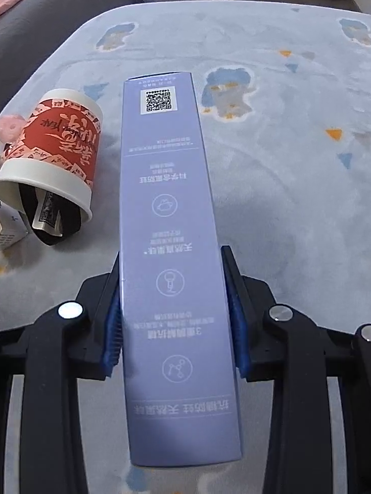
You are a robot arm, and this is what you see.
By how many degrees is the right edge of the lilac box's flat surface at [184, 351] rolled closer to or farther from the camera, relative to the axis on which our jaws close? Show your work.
Normal (right, down, forward): (-0.06, -0.36, -0.93)
Line between the fingertips: (1.00, 0.00, 0.03)
Result: 5° closer
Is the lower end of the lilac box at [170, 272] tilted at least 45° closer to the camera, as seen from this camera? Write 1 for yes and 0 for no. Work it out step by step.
Ends: lower [184, 466]; upper [159, 74]
Axis, upper to lower (right, down, forward): (0.08, 0.94, -0.32)
Result: 0
